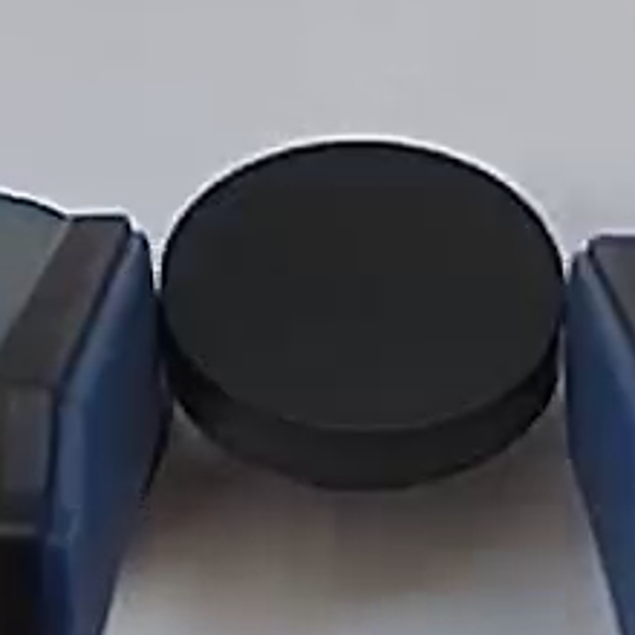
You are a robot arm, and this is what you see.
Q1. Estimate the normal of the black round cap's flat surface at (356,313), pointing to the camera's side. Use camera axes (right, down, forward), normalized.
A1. [-0.05, -0.59, -0.81]

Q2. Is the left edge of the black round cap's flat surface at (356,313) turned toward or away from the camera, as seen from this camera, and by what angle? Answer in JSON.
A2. {"direction": "away", "degrees": 3}

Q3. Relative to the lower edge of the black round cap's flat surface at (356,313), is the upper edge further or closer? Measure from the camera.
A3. Further

